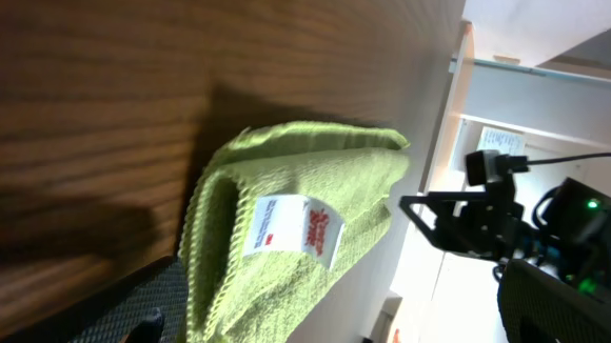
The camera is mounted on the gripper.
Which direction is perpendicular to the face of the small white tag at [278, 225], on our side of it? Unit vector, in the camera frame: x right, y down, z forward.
(0.77, 0.25, -0.59)

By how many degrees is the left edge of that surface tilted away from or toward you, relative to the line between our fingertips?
55 deg toward

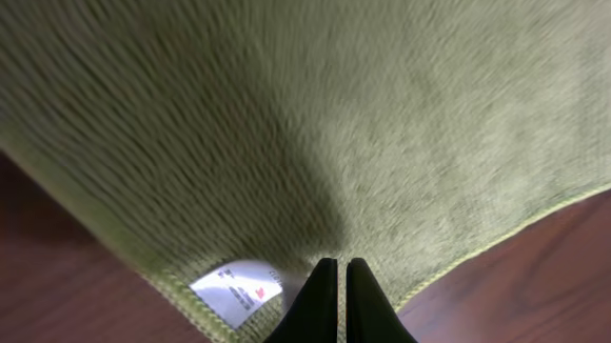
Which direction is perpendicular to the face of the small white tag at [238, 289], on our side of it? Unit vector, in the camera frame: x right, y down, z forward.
(0.24, 0.46, -0.85)

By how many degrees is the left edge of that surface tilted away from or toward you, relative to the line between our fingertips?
19 deg toward

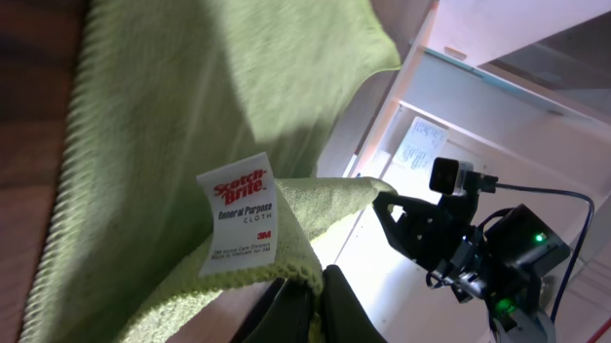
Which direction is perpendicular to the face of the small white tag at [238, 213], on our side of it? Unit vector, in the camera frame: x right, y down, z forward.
(-0.25, -0.64, -0.73)

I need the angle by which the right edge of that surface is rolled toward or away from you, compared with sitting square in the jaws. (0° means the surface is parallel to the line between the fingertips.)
14 deg toward

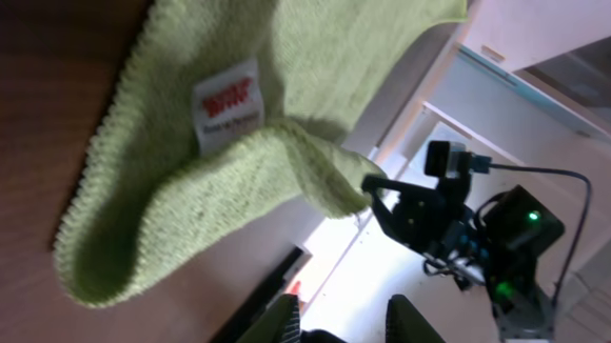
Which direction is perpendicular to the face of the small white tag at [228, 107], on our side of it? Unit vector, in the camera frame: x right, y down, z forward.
(0.75, 0.50, -0.43)

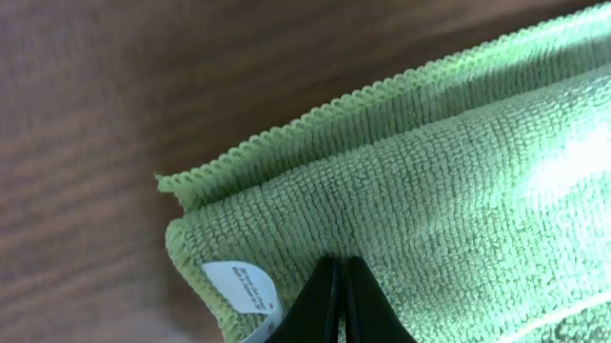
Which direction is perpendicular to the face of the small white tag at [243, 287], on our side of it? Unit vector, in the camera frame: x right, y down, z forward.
(-0.06, 0.51, -0.86)

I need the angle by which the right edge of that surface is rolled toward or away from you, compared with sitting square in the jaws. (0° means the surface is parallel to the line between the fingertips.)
2 deg away

